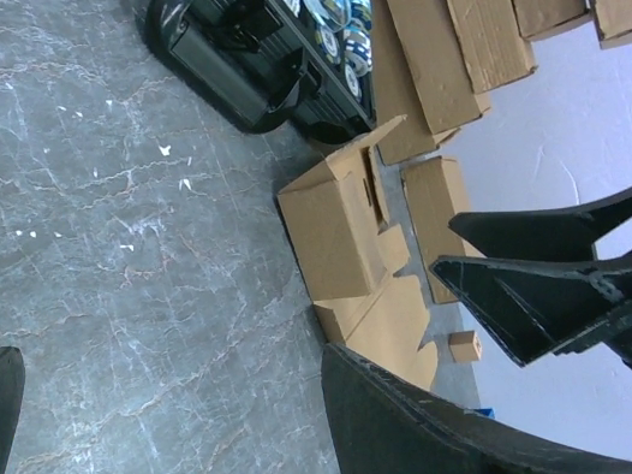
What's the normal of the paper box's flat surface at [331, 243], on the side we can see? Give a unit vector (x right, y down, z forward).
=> x=-0.39, y=0.31, z=-0.87
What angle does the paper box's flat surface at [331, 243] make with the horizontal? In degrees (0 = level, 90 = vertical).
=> 88 degrees
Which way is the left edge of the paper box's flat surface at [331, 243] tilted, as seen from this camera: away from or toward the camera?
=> away
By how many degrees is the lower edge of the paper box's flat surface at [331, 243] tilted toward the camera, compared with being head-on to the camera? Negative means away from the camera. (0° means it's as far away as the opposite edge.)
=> -20
